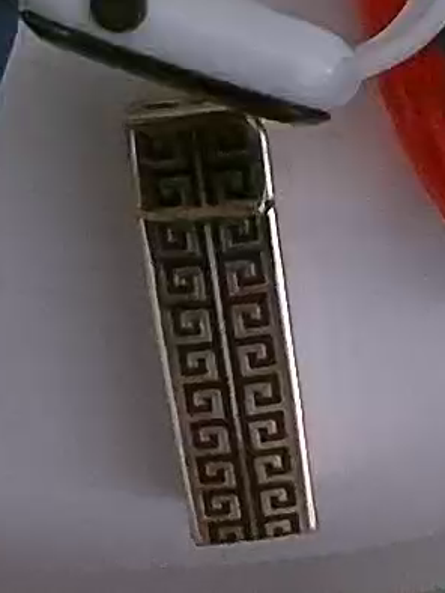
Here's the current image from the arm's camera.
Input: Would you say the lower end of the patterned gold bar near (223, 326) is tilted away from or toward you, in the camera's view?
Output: away from me
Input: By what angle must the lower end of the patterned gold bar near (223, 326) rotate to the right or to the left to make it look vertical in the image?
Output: turn it to the left by 8 degrees
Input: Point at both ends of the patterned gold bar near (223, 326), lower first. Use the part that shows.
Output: (256, 543) and (192, 102)
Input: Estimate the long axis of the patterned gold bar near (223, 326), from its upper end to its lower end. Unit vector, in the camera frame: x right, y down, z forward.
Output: [0.12, 0.92, 0.38]
